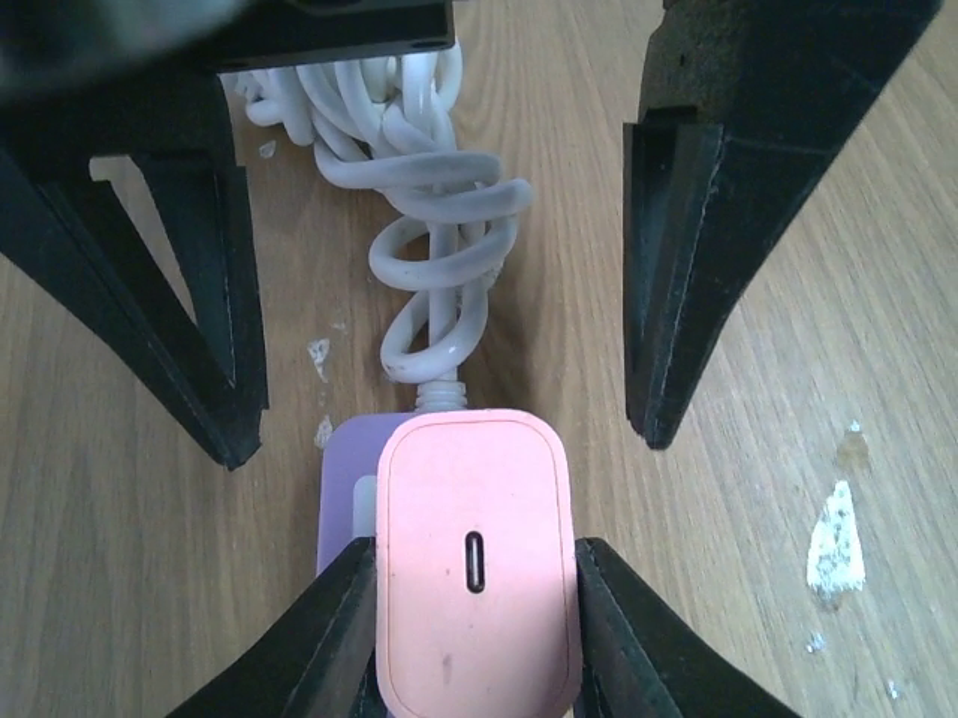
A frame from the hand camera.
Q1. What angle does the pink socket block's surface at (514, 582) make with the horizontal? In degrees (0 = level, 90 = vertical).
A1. 4 deg

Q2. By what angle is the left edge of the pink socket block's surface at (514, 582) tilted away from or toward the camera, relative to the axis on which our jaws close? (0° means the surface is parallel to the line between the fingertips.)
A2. 1 deg away from the camera

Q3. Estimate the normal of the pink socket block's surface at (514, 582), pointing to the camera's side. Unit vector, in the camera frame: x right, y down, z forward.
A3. (-0.03, -0.31, -0.95)

